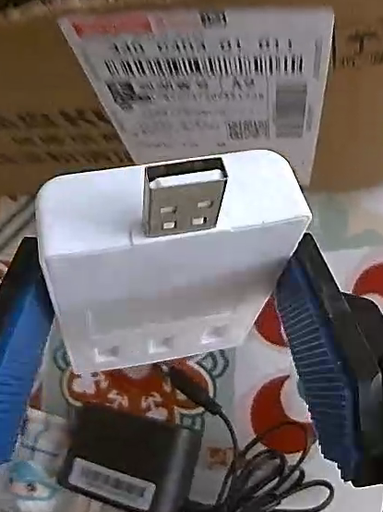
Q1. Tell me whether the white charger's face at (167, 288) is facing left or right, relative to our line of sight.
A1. Right.

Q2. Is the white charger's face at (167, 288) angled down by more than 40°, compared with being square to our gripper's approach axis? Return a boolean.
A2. False

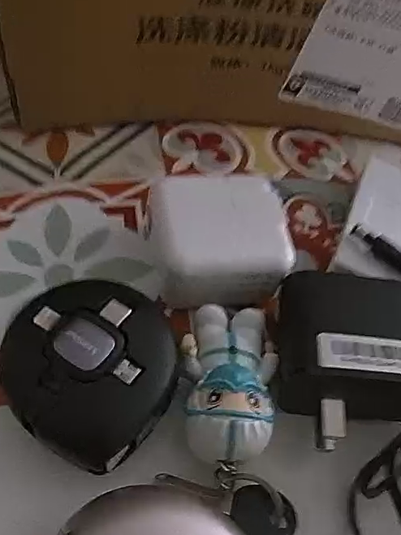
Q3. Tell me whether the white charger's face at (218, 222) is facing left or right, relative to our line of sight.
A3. Right.

